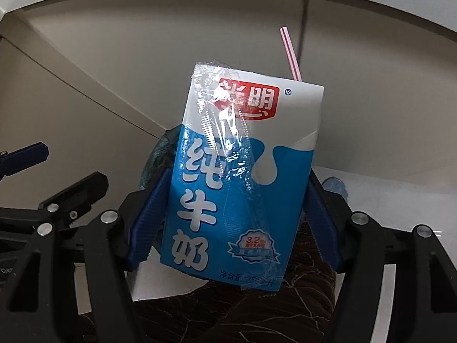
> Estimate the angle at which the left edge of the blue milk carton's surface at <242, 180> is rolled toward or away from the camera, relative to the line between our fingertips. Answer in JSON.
{"direction": "away", "degrees": 5}
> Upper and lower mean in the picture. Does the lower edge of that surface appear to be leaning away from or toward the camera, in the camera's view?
away
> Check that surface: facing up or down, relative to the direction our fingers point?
up
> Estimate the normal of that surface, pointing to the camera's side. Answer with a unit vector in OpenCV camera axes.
[-0.12, 0.11, -0.99]
